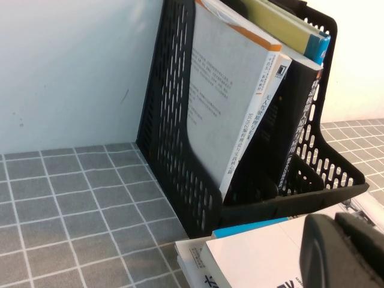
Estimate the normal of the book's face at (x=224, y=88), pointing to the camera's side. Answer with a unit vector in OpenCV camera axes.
(-0.86, 0.10, -0.51)
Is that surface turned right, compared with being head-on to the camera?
No
